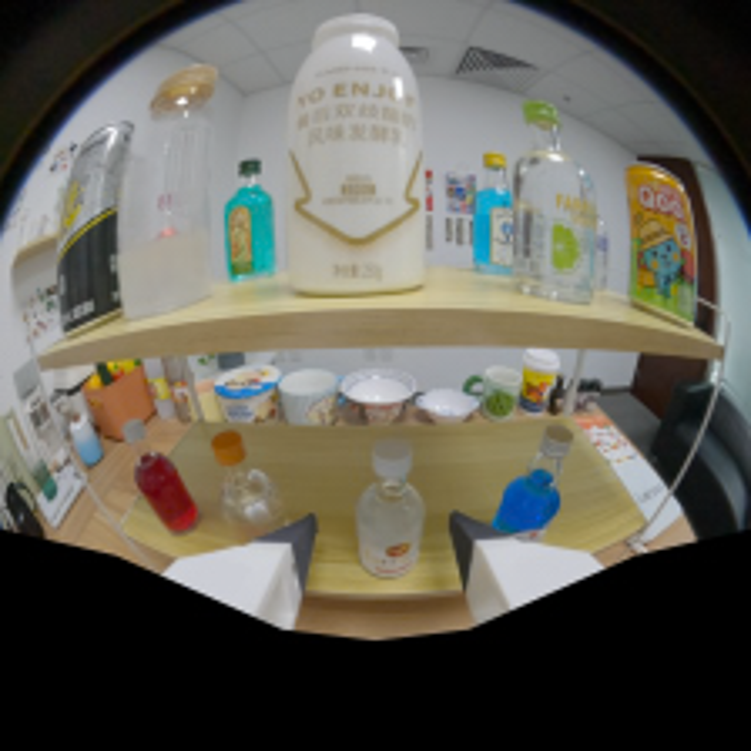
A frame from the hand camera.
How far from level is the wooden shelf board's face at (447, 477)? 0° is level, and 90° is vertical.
0°

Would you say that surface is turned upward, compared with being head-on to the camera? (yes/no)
Yes

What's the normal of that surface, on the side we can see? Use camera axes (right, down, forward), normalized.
(-0.02, -0.91, -0.41)

